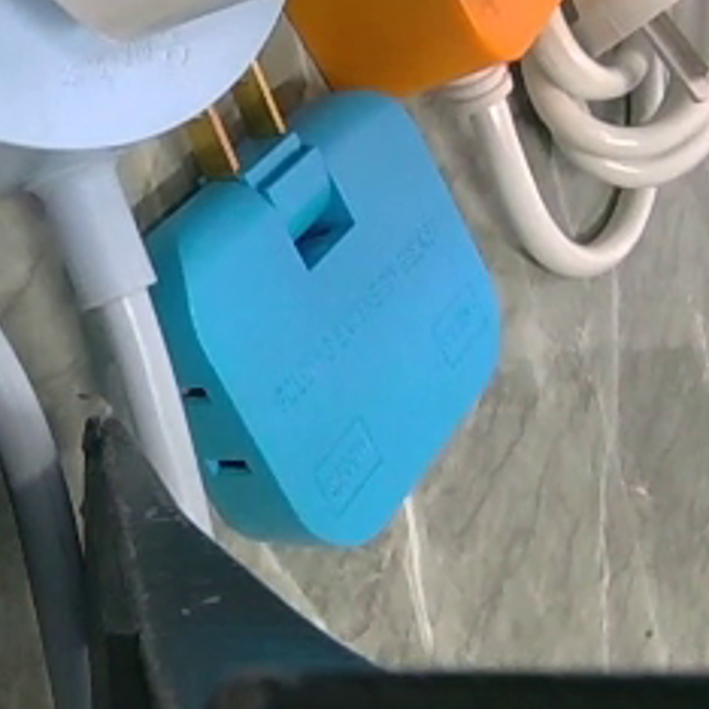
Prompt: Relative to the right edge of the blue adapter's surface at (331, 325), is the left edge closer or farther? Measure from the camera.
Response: Closer.

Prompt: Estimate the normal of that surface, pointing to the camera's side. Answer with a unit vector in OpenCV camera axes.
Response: (0.76, -0.09, -0.65)

